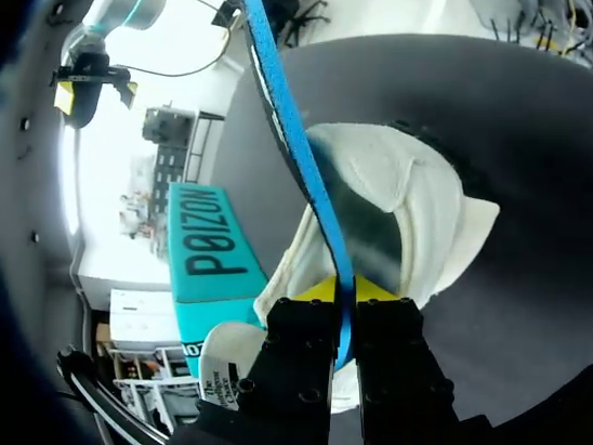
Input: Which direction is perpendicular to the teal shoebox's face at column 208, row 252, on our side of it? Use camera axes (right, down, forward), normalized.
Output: x=0.29, y=-0.85, z=-0.44
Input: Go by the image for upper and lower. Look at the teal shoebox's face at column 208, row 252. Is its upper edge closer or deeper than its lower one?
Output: Deeper
